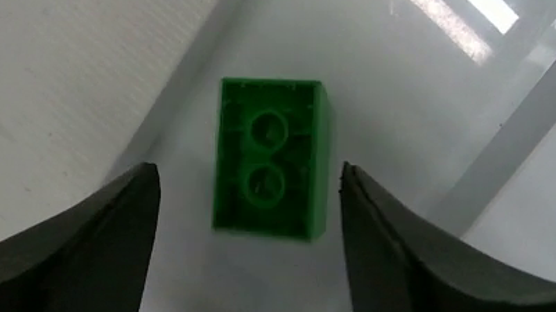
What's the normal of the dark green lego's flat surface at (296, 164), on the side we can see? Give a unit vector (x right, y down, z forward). (-0.07, 0.20, -0.98)
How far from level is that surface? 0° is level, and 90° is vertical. 5°
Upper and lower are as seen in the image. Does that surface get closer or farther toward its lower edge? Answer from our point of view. farther
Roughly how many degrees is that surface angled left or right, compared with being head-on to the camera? left by 2°
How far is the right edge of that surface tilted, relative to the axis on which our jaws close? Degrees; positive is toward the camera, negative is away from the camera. 5
